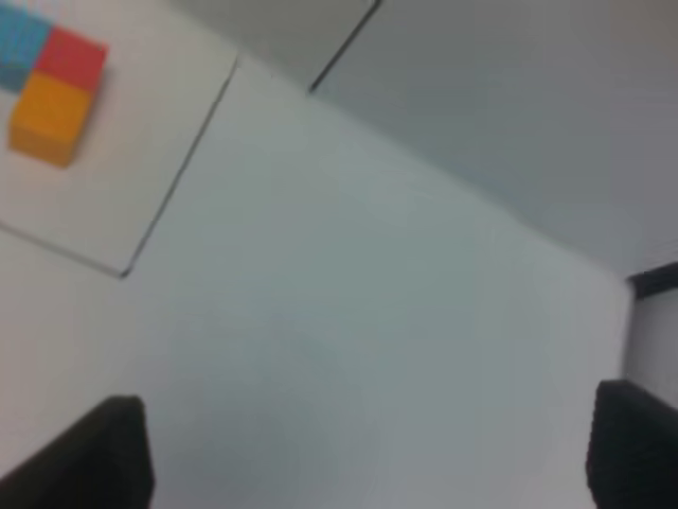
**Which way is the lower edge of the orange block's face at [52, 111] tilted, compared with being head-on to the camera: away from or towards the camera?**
towards

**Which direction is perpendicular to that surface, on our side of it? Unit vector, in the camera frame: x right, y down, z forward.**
x=0.43, y=-0.29, z=-0.85

